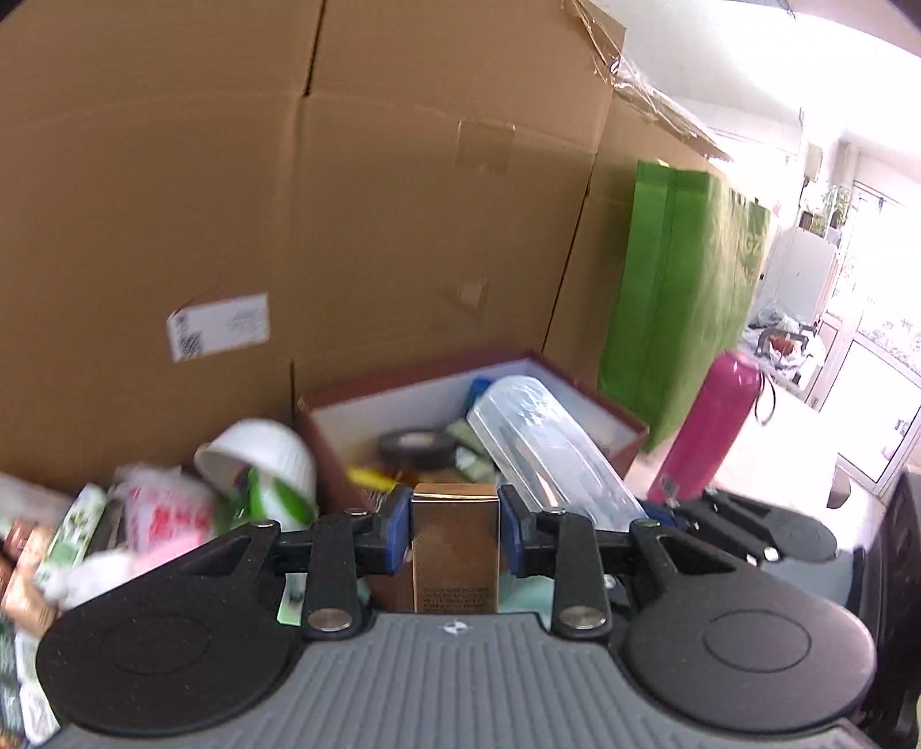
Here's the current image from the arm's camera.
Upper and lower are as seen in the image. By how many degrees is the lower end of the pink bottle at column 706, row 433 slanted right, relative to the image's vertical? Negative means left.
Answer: -29
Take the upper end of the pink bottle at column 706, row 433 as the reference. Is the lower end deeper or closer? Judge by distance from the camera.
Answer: deeper
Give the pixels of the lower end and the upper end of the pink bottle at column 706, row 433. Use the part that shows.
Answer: column 661, row 508 and column 745, row 355
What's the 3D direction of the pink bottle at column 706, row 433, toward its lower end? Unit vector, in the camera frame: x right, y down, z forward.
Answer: [-0.23, 0.87, 0.43]
